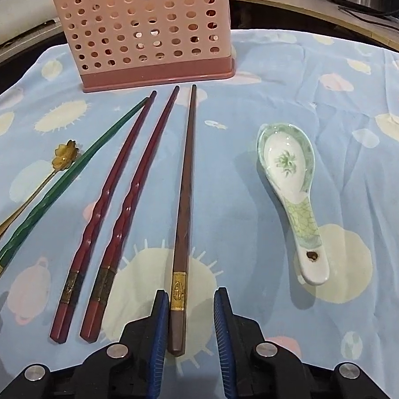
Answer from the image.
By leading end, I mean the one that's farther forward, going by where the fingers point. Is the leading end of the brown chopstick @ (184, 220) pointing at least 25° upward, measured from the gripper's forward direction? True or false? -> true
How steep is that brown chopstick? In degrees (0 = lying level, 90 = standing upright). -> 0°
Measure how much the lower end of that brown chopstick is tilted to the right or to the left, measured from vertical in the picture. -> left by 4°
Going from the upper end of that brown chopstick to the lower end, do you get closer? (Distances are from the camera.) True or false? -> true
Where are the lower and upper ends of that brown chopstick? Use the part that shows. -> (175, 356) and (194, 85)
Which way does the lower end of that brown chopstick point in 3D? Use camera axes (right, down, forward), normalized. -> x=-0.02, y=0.75, z=-0.66
